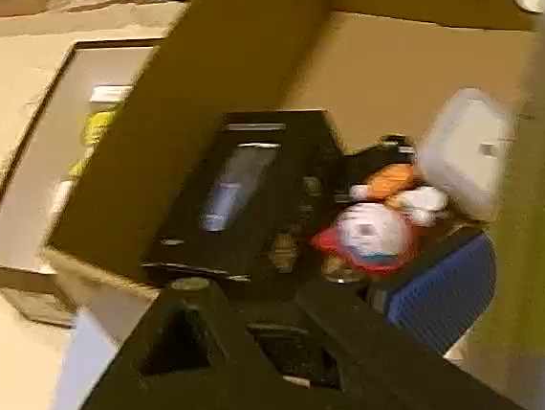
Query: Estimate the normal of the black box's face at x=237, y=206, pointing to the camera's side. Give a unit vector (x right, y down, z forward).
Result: x=-0.40, y=-0.67, z=-0.63
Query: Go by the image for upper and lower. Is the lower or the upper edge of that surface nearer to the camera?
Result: lower
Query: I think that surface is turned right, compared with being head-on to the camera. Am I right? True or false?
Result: false
